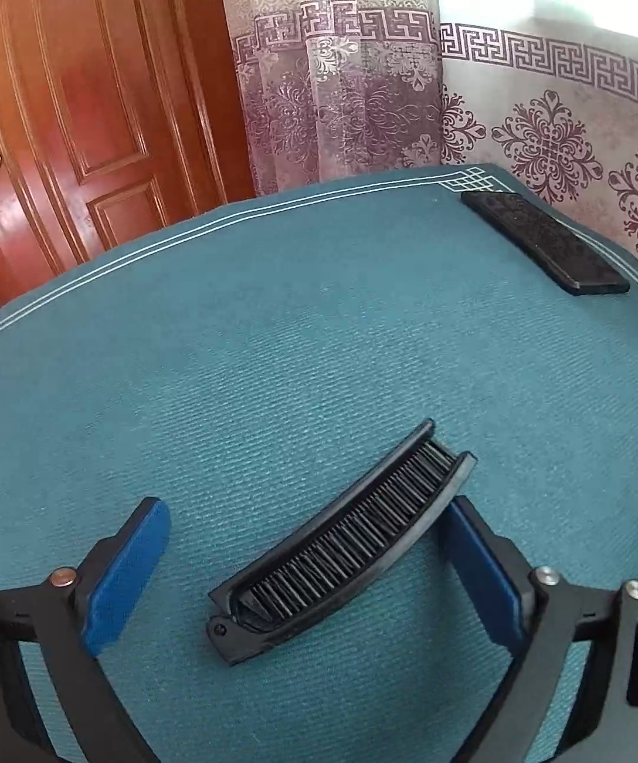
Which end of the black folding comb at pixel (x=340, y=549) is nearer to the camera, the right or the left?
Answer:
left
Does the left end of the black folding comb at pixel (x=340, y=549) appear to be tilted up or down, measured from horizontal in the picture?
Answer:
down
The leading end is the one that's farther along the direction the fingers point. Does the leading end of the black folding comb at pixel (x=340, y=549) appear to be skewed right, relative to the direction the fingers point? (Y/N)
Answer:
Y
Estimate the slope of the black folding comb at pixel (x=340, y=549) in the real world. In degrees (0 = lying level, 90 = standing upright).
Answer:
2 degrees
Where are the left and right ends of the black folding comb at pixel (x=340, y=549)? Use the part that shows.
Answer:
(x=212, y=644) and (x=457, y=440)
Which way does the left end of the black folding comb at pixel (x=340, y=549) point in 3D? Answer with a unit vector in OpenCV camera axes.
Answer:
(-0.76, 0.51, -0.41)
